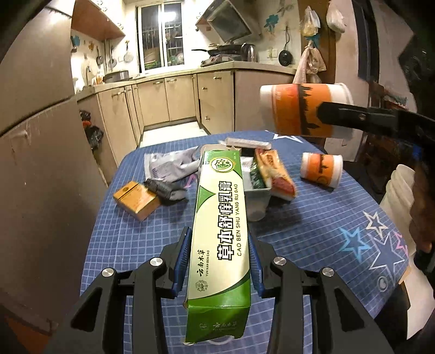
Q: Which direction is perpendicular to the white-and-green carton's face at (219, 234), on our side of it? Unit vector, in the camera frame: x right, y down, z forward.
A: x=0.04, y=-0.72, z=-0.69
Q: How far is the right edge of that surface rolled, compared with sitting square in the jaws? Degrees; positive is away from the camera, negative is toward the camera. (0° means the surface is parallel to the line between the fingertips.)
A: 1
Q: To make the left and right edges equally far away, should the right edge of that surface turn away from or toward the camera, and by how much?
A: Turn it 3 degrees toward the camera
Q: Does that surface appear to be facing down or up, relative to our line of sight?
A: Up
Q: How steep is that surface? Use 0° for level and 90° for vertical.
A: 9 degrees
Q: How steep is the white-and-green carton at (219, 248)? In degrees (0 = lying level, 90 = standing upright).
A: 9 degrees
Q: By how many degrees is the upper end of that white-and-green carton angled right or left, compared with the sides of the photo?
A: 0 degrees
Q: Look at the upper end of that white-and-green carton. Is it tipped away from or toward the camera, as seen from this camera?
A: Away from the camera
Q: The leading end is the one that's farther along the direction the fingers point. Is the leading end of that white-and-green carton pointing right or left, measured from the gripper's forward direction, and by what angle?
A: 0 degrees
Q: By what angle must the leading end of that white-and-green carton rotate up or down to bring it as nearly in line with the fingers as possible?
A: Turn it 33 degrees down
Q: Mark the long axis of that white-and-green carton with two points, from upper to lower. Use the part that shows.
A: (218, 150) and (220, 344)
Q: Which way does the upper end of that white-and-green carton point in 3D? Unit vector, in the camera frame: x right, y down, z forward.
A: x=0.00, y=-0.71, z=0.70
